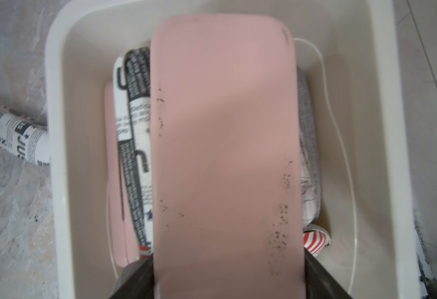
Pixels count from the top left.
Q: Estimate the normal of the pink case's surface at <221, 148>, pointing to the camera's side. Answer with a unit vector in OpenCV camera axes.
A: [0.01, -0.08, -1.00]
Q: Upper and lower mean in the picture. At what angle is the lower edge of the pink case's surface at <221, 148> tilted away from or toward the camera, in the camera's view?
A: 5° toward
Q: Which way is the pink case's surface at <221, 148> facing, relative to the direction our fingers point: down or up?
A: up
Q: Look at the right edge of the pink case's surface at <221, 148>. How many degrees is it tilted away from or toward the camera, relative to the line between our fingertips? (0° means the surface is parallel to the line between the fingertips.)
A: 4° away
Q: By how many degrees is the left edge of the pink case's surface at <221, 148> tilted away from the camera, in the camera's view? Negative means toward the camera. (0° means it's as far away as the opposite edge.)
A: -2
